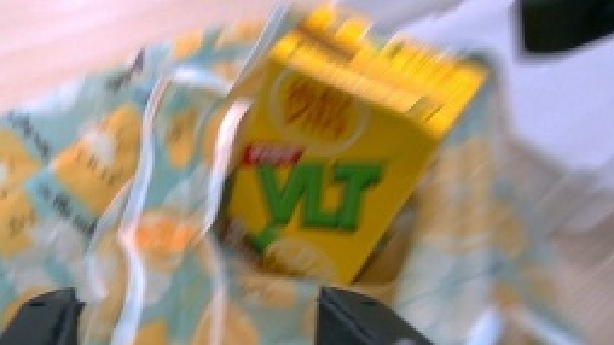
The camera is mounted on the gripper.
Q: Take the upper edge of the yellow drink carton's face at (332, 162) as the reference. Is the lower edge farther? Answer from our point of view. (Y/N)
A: Y
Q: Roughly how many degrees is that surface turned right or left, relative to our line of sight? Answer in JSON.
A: {"direction": "left", "degrees": 24}
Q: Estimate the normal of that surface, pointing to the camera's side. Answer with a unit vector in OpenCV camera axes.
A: [-0.38, 0.49, -0.78]
